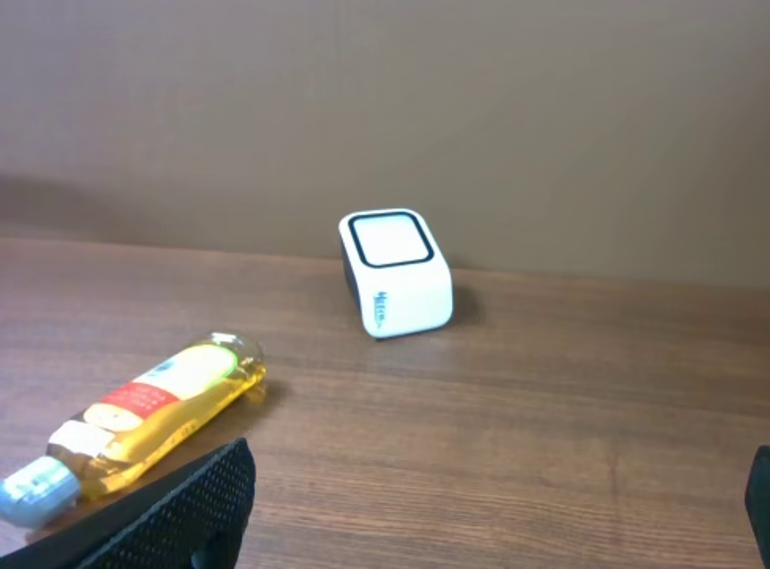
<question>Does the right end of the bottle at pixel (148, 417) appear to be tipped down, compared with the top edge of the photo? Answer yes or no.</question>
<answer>No</answer>
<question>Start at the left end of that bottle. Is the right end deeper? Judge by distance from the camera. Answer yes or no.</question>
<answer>Yes</answer>
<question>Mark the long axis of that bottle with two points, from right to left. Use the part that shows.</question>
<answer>(254, 340) and (5, 519)</answer>
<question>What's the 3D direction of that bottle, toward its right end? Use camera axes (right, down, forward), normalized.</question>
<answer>x=0.53, y=-0.45, z=0.72</answer>
